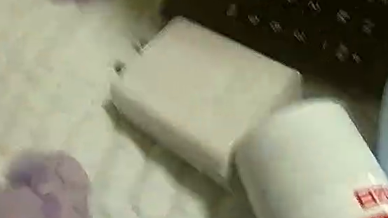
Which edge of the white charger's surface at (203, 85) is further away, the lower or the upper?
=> the upper edge
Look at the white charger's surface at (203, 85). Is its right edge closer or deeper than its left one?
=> closer
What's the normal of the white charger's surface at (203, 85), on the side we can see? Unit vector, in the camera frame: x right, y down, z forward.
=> (-0.29, -0.52, -0.81)
